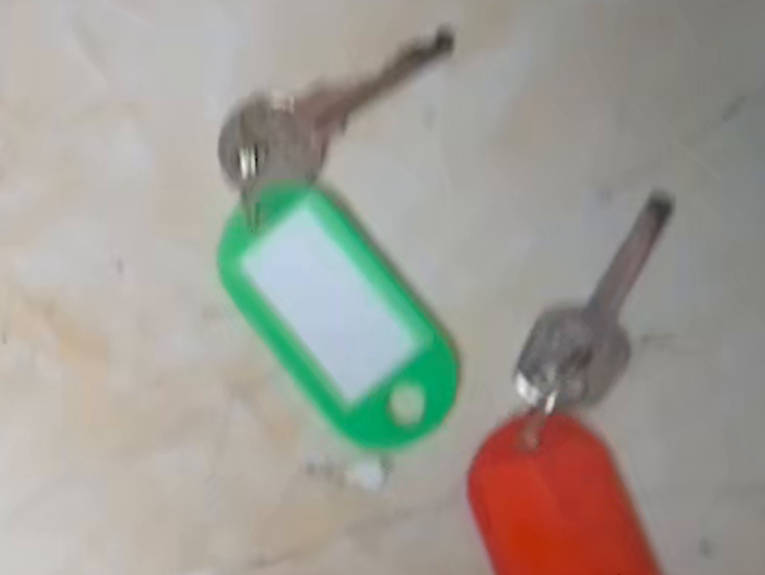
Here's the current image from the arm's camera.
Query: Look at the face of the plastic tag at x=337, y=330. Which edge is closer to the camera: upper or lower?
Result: lower
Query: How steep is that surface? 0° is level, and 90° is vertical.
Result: 0°
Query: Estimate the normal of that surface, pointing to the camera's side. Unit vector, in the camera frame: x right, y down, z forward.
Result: [0.08, -0.31, -0.95]
